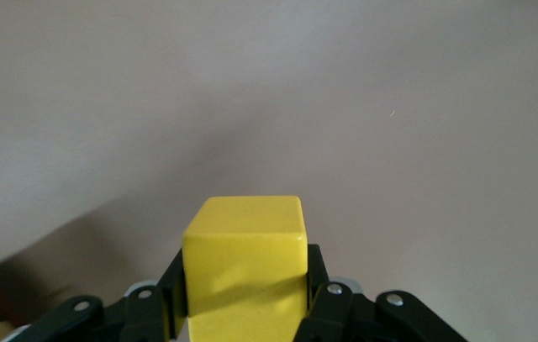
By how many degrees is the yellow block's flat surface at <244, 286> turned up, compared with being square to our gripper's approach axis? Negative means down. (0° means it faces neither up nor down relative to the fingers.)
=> 0
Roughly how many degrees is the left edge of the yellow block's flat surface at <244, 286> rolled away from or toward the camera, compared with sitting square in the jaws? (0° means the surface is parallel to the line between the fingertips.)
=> 3 degrees away
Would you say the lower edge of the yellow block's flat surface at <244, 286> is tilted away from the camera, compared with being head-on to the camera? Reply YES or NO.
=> YES
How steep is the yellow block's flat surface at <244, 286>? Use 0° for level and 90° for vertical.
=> 8 degrees
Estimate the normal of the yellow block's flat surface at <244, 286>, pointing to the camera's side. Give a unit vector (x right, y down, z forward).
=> (-0.05, 0.21, -0.98)
